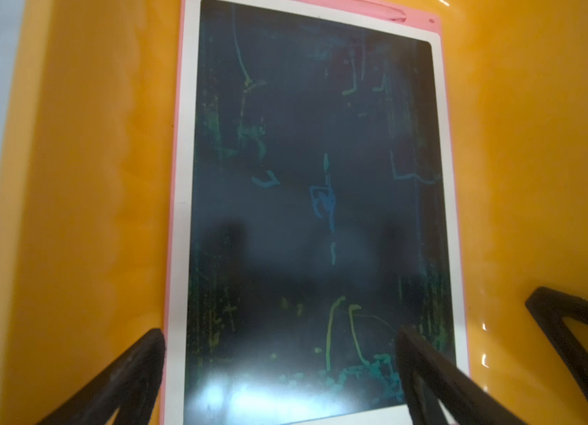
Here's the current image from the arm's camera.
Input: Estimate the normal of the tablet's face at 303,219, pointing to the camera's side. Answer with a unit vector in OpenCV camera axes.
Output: [0.25, -0.07, -0.97]
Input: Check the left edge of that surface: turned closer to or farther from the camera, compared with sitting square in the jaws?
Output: closer
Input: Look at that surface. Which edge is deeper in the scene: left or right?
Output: right
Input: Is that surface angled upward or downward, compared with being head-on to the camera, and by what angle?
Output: 3 degrees up
